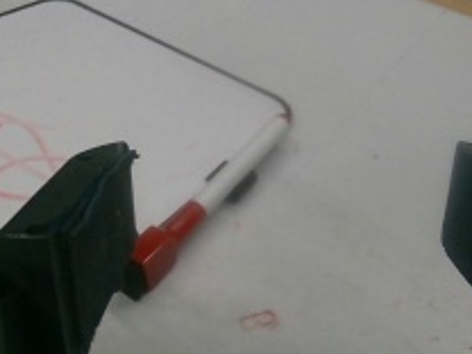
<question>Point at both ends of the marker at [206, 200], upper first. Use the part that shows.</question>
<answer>[288, 115] and [121, 289]</answer>
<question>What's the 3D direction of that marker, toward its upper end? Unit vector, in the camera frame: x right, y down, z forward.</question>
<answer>[0.52, -0.55, 0.65]</answer>
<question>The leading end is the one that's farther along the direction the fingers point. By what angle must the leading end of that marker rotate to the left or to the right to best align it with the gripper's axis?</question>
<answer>turn it left by 32 deg</answer>
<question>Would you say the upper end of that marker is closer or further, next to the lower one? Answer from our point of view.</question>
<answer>further</answer>
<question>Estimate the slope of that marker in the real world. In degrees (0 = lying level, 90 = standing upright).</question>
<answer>0 deg</answer>
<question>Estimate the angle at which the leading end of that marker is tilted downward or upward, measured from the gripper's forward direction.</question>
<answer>up by 20 deg</answer>
